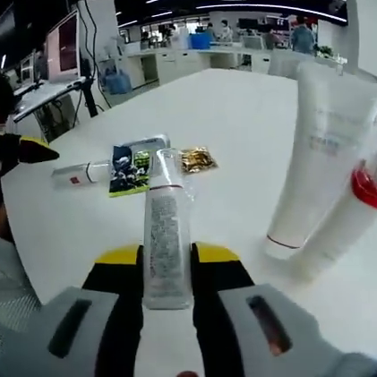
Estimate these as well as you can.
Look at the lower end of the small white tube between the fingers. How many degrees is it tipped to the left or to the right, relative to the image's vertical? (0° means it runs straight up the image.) 1 degree to the right
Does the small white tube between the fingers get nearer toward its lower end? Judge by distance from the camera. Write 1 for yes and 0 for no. 1
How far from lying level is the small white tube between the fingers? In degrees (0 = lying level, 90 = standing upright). 7 degrees
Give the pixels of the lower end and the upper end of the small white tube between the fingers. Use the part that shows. (167, 309) and (163, 149)
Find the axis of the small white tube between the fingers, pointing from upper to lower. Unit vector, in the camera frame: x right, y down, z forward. x=0.10, y=0.79, z=-0.61
